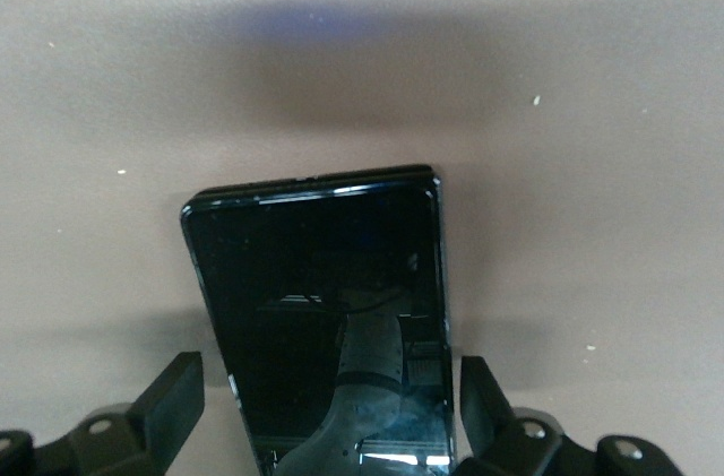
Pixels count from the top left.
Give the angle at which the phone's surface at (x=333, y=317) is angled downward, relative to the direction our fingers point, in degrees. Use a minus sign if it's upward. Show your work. Normal (right, down, forward): (-0.05, 0.43, -0.90)
Fingers: (0.00, -0.19, 0.98)
Result: 15
